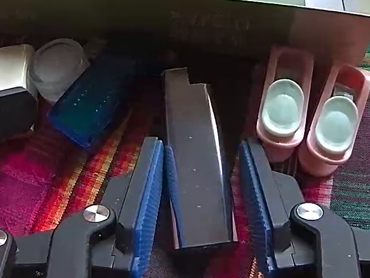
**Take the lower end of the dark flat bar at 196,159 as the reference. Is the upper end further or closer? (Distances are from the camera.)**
Further.

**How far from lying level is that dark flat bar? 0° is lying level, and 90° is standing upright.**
1 degree.

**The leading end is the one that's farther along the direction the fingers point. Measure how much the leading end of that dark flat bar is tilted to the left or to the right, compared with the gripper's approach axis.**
7 degrees to the left.

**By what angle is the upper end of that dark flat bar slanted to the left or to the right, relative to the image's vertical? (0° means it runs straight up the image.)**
6 degrees to the left.

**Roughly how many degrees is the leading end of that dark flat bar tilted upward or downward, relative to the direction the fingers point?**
35 degrees upward.

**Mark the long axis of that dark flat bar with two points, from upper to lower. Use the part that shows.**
187,67 and 206,250

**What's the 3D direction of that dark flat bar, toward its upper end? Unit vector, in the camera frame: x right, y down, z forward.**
x=-0.08, y=-0.89, z=0.46

